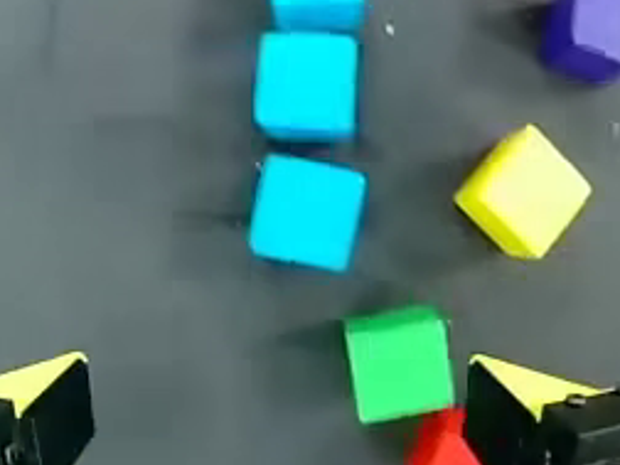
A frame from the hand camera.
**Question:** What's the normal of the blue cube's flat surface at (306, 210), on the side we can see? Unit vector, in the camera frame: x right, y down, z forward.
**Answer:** (-0.01, 0.01, -1.00)

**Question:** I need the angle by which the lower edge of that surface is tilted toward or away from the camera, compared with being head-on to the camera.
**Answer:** toward the camera by 2 degrees

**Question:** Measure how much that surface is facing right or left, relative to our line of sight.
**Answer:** left by 1 degree

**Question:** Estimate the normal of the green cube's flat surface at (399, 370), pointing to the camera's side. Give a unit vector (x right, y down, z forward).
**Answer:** (-0.06, 0.01, -1.00)

